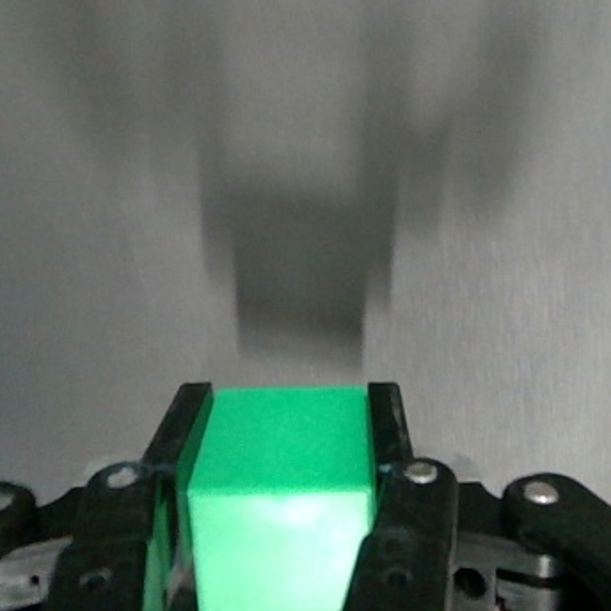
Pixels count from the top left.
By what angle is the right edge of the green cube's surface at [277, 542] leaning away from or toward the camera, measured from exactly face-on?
6° toward
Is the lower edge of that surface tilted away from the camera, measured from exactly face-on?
yes
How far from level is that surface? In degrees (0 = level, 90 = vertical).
15°
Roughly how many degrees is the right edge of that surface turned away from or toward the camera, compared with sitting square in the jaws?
1° toward
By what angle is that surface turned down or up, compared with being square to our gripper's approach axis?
3° down
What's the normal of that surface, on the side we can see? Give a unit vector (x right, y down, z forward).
(-0.05, 0.29, -0.95)
